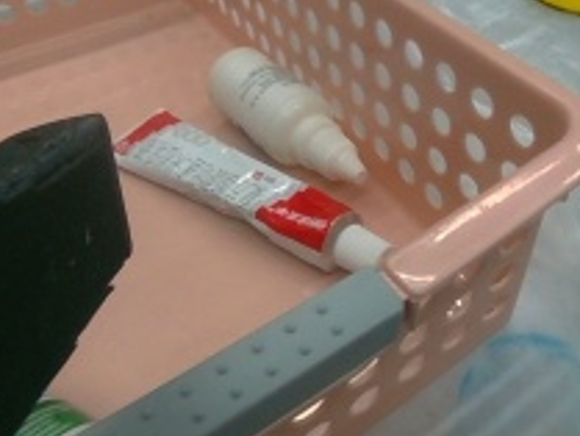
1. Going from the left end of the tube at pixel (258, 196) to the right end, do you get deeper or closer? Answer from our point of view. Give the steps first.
Ends: right (380, 261); left (126, 126)
Axis, left to right (right, down, forward): [0.72, 0.39, -0.57]
Result: Closer
